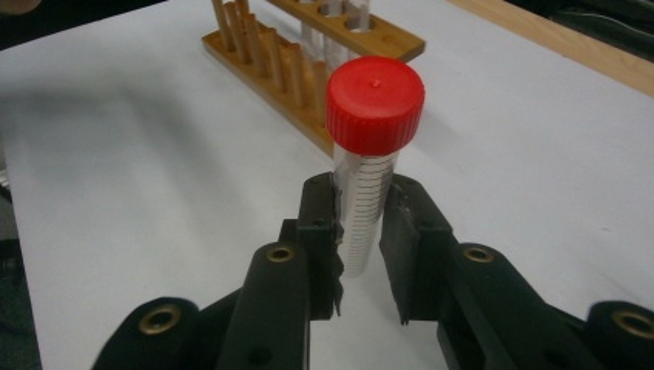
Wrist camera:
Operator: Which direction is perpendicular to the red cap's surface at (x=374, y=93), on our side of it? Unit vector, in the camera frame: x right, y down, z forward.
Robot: (-0.04, -0.49, -0.87)
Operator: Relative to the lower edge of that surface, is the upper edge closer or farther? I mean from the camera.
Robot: farther
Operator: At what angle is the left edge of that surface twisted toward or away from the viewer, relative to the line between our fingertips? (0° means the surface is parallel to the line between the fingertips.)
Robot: away by 3°
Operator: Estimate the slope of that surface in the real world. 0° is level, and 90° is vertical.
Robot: 7°
